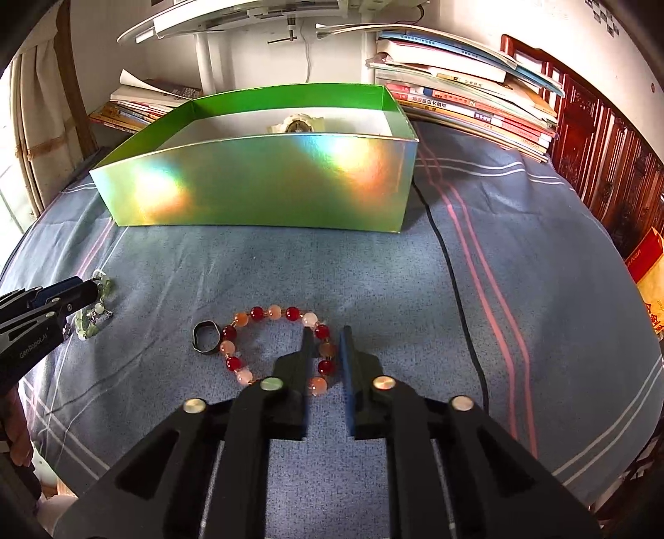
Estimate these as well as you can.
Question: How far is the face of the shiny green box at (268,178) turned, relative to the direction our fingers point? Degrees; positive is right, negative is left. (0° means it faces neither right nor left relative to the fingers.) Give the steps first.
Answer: Normal (right, down, forward): (-0.09, 0.78, -0.61)
Fingers: (-0.02, -0.26, 0.97)
Result: -7

